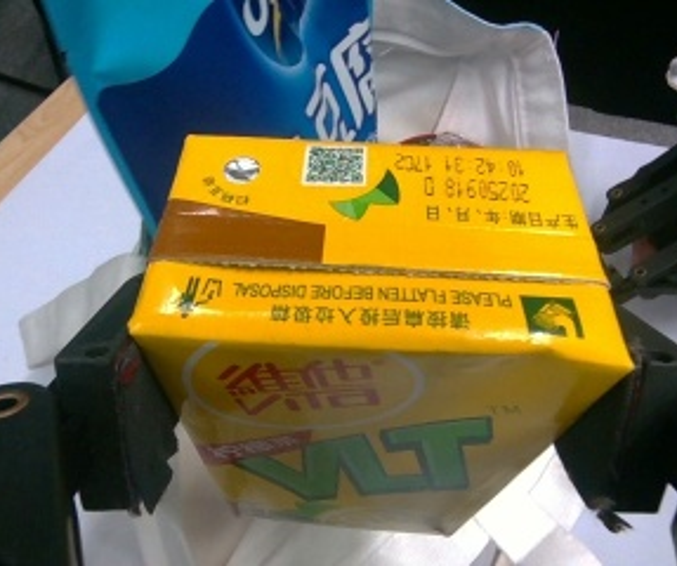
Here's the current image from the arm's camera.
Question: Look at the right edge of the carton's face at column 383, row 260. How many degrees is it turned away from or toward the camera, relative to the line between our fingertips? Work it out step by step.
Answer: Normal (right, down, forward): x=0.06, y=-0.47, z=-0.88
Line between the fingertips: x=1.00, y=0.01, z=0.07
Result: 0°

